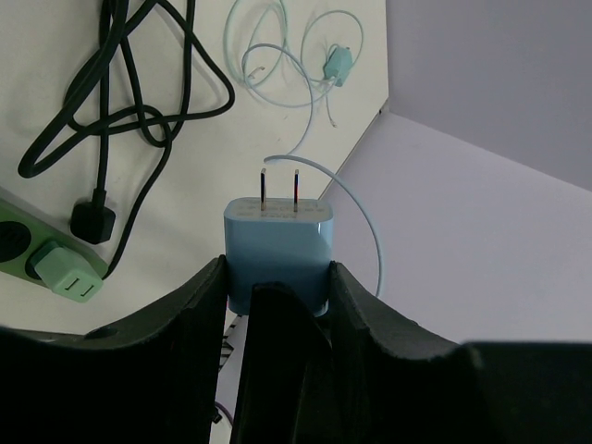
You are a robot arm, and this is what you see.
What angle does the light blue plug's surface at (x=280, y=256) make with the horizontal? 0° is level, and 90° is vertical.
56 degrees.
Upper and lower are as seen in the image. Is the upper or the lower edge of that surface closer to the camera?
Upper.
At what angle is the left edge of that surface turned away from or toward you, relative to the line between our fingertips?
Toward by 1 degree.
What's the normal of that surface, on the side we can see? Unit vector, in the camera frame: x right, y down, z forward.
[0.02, 0.38, -0.92]
